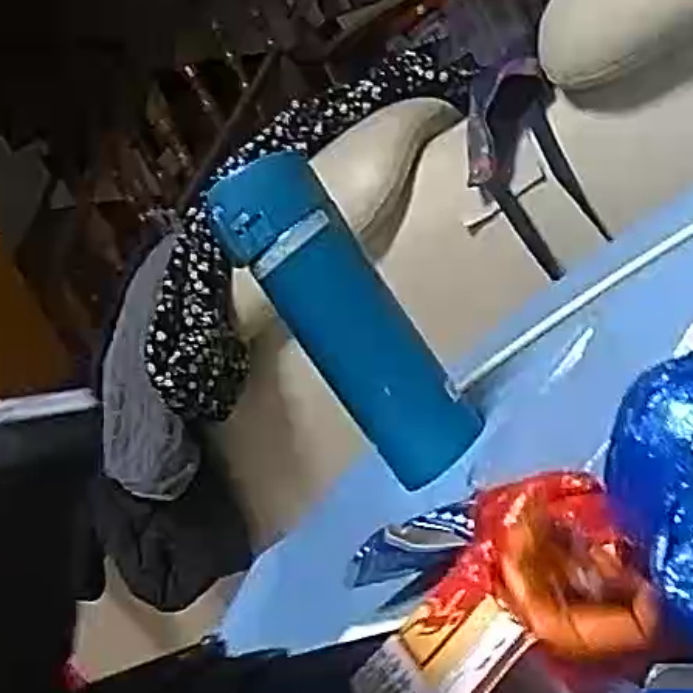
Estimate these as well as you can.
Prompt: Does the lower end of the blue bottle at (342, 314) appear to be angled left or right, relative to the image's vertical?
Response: right

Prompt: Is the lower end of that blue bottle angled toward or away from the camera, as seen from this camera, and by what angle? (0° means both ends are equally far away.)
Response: 5° away

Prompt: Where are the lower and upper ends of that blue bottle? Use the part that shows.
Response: (447, 468) and (247, 156)

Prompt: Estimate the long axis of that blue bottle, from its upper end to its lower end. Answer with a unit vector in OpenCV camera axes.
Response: (0.59, 0.80, 0.11)

